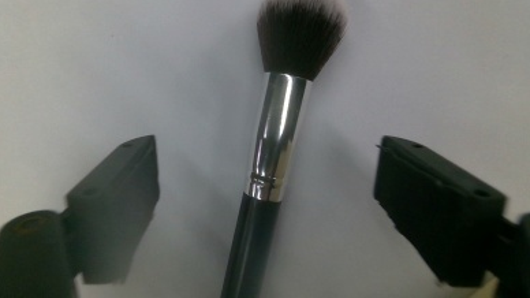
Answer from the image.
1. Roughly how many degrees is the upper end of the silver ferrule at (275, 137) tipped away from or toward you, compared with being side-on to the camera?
toward by 8 degrees
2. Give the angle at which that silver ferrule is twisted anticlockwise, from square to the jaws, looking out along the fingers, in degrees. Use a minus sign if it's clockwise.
-11
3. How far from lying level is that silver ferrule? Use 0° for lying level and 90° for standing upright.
4 degrees
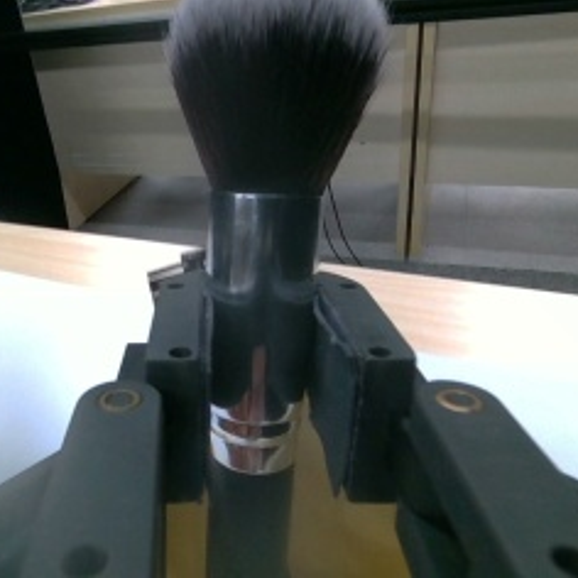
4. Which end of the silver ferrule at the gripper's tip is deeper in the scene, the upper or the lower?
lower
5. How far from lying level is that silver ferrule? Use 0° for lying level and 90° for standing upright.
73 degrees
